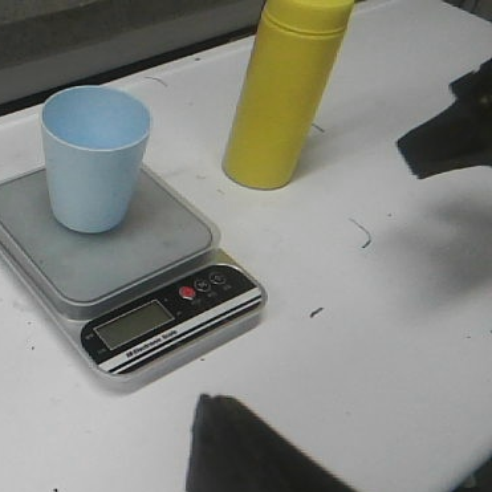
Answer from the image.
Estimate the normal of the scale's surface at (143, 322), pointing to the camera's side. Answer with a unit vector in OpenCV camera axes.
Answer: [0.32, -0.65, -0.69]
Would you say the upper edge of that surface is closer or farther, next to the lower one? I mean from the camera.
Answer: farther
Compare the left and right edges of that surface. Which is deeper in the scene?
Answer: right
